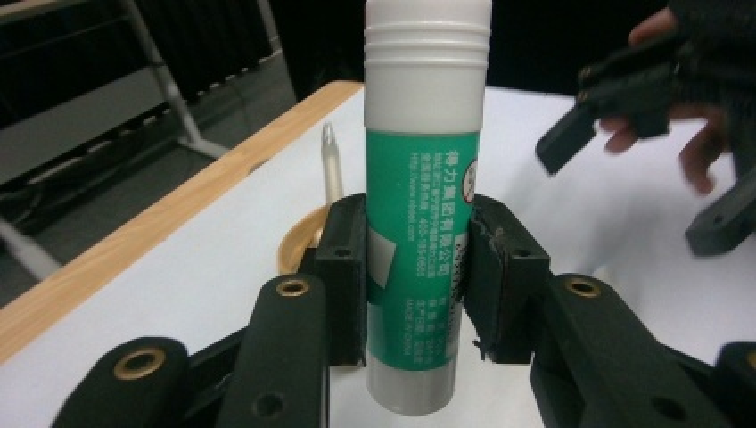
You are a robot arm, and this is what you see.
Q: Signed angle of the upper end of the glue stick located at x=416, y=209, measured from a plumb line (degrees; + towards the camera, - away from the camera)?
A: -26
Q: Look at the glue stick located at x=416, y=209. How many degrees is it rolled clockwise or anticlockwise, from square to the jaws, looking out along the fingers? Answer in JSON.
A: {"direction": "clockwise", "degrees": 3}
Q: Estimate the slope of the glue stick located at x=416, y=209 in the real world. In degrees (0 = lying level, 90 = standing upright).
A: 62°.
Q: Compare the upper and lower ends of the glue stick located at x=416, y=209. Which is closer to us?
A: The upper end.
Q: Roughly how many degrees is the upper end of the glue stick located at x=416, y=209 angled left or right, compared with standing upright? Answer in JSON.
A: {"direction": "right", "degrees": 10}
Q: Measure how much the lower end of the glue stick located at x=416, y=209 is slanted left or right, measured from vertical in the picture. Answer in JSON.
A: {"direction": "left", "degrees": 4}
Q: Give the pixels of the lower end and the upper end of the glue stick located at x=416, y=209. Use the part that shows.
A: x=400, y=413 and x=432, y=0
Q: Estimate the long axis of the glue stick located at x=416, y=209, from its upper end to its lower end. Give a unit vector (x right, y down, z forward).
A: (-0.05, 0.96, 0.26)
